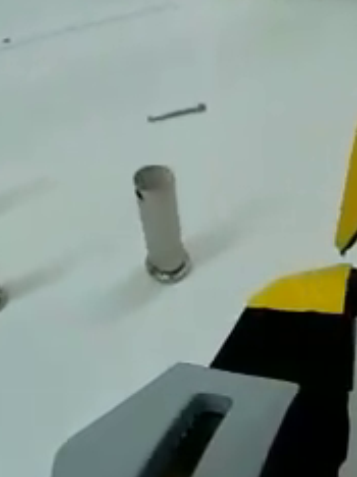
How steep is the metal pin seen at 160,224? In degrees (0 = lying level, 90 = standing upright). 88 degrees
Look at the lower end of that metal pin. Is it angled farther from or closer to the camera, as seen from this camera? farther
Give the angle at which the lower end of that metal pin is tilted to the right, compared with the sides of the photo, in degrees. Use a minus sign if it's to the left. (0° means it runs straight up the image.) 9
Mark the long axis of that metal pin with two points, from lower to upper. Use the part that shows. 171,282 and 152,165
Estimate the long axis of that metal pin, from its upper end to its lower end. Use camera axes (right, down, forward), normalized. [0.08, 0.69, 0.72]
